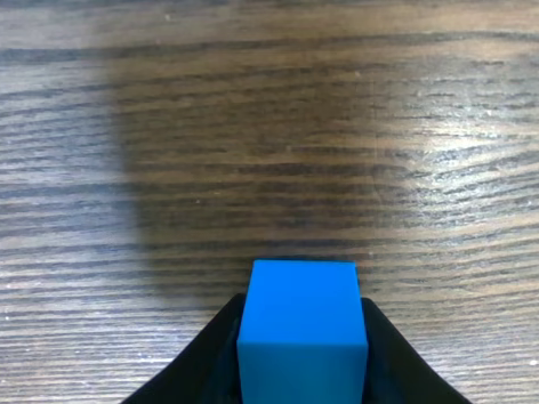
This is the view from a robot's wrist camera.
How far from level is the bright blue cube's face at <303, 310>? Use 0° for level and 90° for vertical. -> 84 deg
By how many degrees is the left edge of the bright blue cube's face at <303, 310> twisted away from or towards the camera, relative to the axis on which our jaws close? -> 4 deg towards the camera
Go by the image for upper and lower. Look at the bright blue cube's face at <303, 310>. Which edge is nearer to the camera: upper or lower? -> the lower edge
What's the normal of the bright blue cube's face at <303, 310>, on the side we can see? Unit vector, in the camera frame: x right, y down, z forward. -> (-0.02, -0.84, -0.55)
